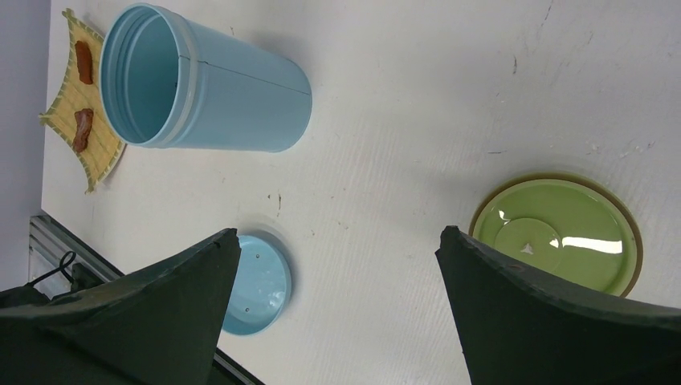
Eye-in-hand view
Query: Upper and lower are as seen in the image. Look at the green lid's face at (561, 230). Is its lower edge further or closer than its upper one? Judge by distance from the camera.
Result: Further
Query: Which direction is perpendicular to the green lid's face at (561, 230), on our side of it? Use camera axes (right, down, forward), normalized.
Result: (-0.50, 0.12, -0.86)
